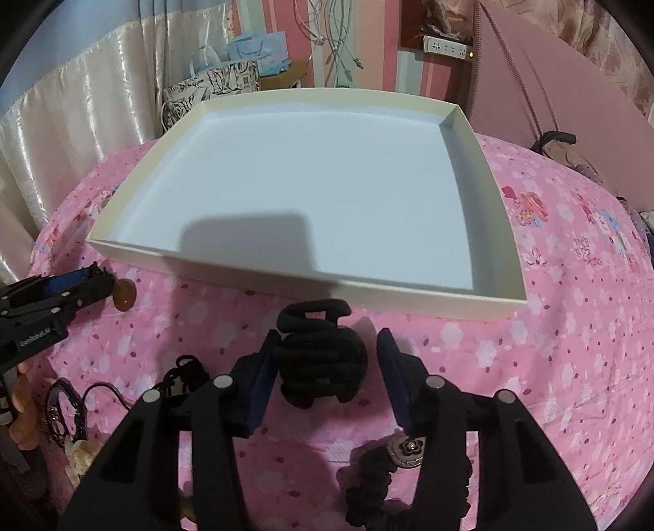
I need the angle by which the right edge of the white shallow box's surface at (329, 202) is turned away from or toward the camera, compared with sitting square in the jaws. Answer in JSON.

{"direction": "toward", "degrees": 3}

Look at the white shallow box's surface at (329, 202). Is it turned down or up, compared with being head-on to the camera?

up

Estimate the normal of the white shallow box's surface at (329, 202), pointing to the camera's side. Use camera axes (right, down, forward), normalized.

x=-0.05, y=-0.50, z=-0.87

